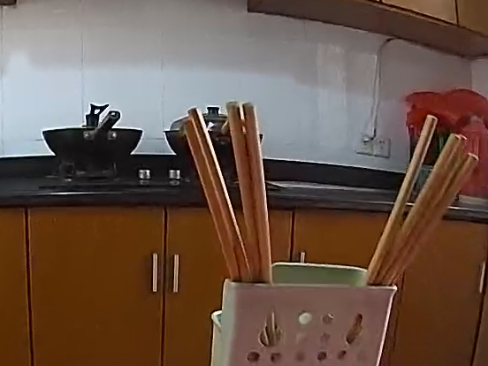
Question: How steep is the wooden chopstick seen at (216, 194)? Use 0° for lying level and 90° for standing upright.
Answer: 70 degrees.

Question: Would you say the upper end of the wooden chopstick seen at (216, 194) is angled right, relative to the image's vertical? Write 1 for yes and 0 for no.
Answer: 0

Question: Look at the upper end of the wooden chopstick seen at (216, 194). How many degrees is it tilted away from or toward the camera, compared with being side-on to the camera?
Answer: Toward the camera by 9 degrees.

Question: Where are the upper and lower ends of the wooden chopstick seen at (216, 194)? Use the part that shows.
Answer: (188, 109) and (241, 281)

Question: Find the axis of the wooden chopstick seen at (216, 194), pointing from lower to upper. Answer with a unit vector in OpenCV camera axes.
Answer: x=-0.27, y=-0.95, z=-0.14

